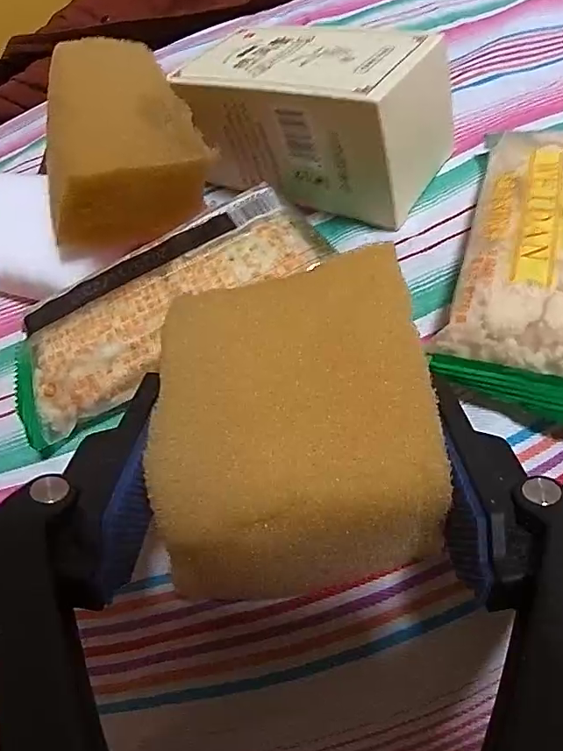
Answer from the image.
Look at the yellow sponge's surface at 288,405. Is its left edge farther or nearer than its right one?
farther
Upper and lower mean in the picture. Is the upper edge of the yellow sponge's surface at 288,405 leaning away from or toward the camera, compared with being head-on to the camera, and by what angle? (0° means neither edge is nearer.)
away by 33 degrees
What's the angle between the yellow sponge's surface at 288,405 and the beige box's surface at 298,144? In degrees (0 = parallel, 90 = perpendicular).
87 degrees
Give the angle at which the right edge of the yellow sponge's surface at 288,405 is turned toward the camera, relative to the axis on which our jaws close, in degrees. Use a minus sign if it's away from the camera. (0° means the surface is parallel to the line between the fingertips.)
8
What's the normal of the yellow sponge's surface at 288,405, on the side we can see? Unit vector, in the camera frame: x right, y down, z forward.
(-0.16, -0.58, -0.80)
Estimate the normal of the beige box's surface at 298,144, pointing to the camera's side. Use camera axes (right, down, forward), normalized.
(-0.57, 0.74, -0.36)
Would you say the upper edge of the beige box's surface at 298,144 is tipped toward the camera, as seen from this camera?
yes
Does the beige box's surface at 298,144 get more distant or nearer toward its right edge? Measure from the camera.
nearer
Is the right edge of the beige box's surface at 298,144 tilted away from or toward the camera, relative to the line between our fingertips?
toward
